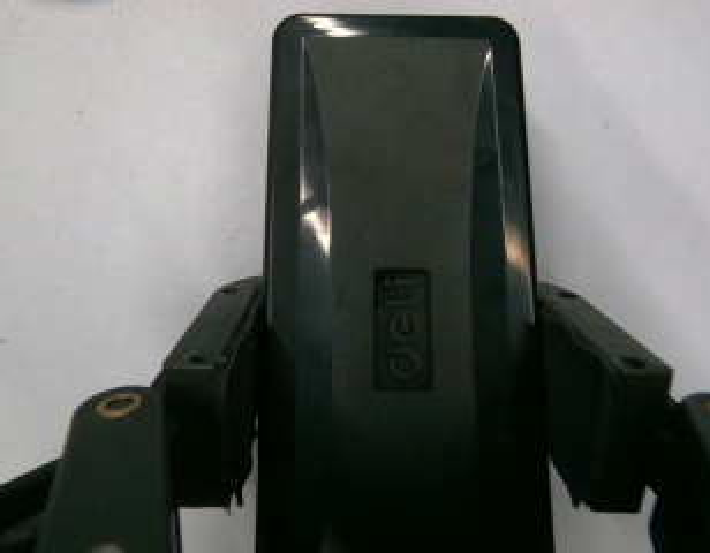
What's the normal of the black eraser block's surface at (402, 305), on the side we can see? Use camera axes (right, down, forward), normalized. [0.03, -0.17, -0.98]
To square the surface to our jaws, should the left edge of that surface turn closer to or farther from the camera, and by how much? 0 degrees.
